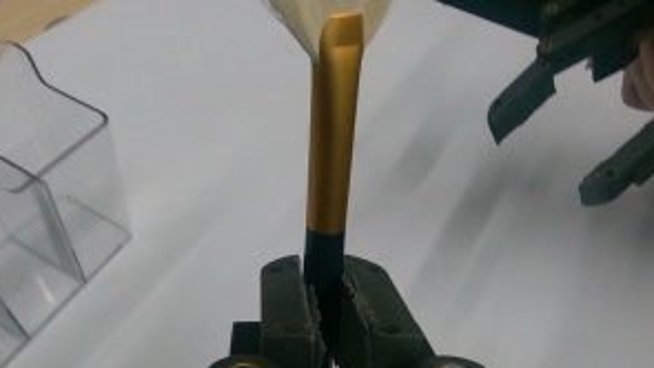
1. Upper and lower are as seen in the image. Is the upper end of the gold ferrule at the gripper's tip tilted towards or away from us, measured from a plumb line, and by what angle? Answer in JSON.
{"direction": "away", "degrees": 21}
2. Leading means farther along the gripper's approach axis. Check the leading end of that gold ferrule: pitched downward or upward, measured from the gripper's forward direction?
down
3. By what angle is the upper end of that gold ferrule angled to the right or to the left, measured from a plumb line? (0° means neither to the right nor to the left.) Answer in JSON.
{"direction": "left", "degrees": 10}
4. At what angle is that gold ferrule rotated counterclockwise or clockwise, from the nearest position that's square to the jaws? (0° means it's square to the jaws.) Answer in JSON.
{"direction": "CW", "degrees": 1}
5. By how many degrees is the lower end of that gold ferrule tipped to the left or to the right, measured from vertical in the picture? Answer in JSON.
{"direction": "left", "degrees": 4}
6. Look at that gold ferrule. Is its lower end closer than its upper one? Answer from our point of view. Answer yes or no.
no
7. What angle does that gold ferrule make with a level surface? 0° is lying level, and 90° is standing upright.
67 degrees
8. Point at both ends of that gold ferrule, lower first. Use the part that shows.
[325, 233] and [342, 13]
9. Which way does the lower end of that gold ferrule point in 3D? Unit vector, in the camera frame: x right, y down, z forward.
[-0.06, 0.91, 0.40]
